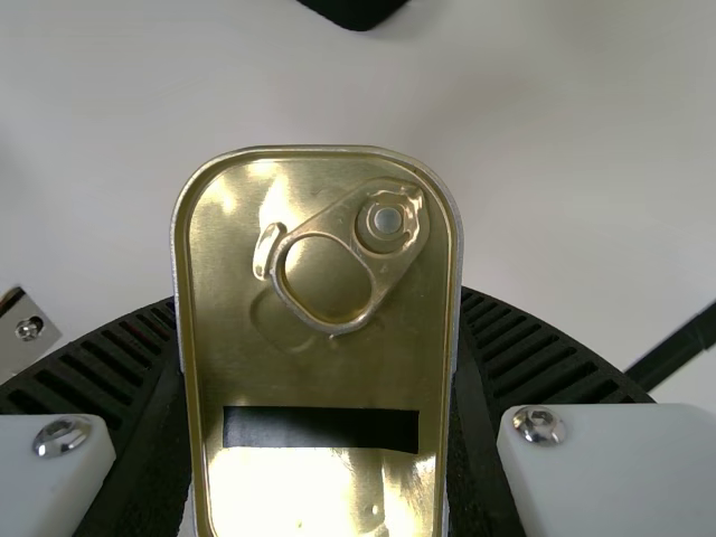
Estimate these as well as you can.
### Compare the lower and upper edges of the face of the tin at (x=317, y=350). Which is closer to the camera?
upper

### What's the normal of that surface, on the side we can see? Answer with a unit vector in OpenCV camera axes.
[-0.01, 0.14, -0.99]

